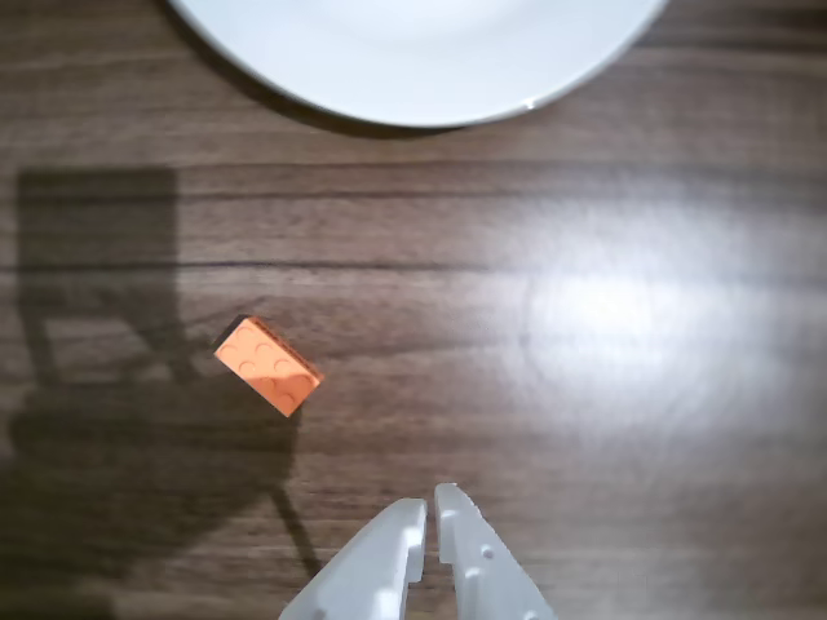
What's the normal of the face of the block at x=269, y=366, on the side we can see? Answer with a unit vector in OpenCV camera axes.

(0.15, -0.09, -0.99)

